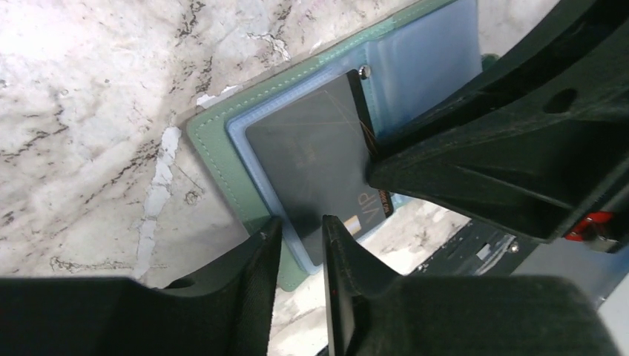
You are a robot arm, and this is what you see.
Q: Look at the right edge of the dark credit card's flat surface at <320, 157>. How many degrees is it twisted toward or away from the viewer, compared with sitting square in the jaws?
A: Away by 27°
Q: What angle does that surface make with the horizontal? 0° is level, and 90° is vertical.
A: 4°
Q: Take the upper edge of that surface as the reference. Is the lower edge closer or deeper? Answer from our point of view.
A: Deeper
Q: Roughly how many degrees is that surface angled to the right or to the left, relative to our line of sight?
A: Right by 30°
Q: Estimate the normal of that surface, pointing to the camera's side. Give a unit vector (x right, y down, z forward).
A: x=0.46, y=0.33, z=-0.82
